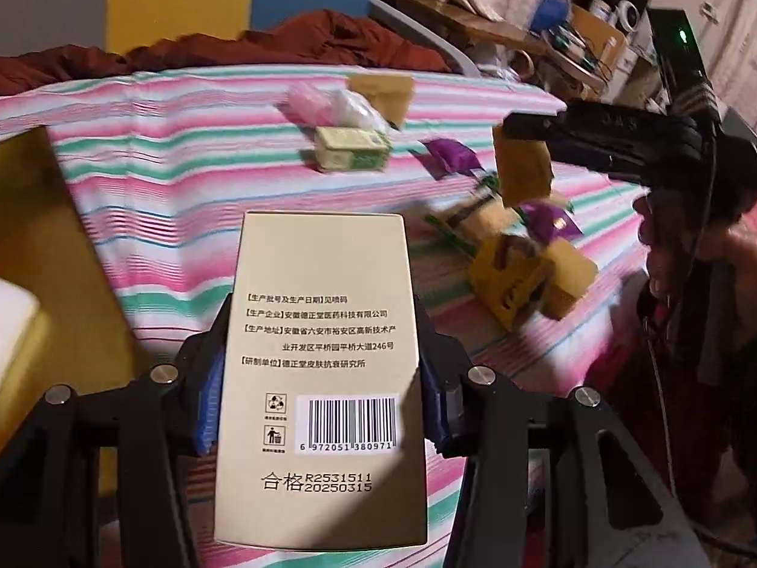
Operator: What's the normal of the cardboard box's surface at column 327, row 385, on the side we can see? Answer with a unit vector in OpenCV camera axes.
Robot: (0.14, -0.49, -0.86)
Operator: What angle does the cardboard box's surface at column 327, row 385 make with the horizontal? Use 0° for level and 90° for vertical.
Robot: 12 deg
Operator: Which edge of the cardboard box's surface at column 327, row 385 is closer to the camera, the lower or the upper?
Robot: lower
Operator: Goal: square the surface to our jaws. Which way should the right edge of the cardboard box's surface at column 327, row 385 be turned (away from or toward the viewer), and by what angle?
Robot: 0 deg
